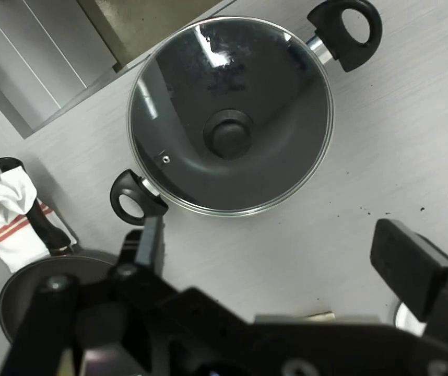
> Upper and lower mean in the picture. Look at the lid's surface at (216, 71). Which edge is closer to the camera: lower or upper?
The upper edge
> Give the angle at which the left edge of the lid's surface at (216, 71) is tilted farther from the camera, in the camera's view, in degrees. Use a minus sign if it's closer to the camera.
4
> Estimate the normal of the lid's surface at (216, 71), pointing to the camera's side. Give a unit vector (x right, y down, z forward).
[-0.06, 0.55, -0.84]
